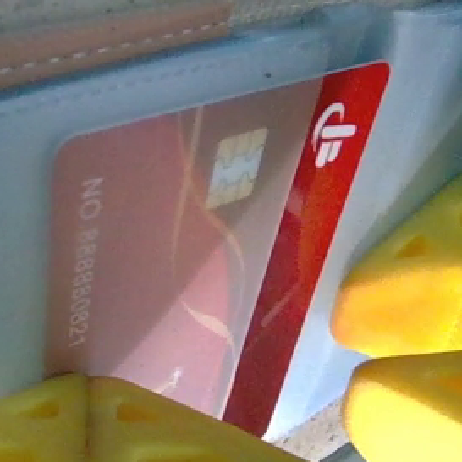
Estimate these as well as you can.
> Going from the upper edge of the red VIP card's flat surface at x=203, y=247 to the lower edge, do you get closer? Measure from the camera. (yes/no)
No
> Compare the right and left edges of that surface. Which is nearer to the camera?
The left edge
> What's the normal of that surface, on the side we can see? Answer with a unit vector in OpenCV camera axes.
(0.66, 0.53, -0.54)
